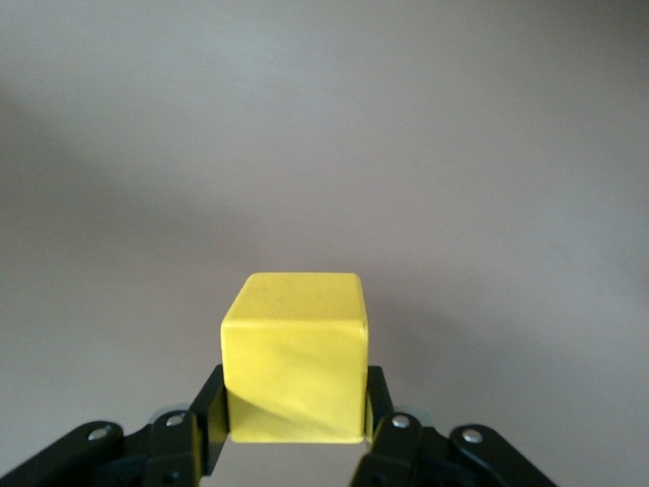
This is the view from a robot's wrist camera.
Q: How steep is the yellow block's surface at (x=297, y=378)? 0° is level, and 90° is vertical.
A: 7 degrees.
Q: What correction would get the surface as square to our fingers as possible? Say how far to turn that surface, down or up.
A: Turn it up by 7 degrees.
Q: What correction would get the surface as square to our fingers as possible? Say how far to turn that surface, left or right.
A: Turn it right by 3 degrees.
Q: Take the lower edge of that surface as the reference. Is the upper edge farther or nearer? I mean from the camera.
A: Nearer.
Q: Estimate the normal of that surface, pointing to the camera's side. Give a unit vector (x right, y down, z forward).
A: [-0.04, 0.24, -0.97]
